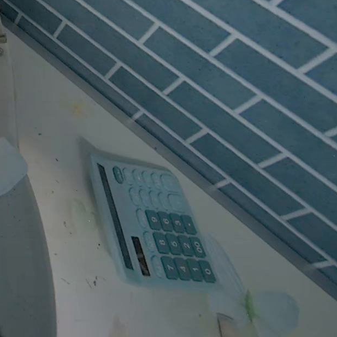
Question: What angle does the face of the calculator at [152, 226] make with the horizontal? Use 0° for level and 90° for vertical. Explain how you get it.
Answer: Normal (right, down, forward): x=0.71, y=-0.40, z=-0.58
Up: x=0.61, y=-0.43, z=-0.67
Result: 8 degrees

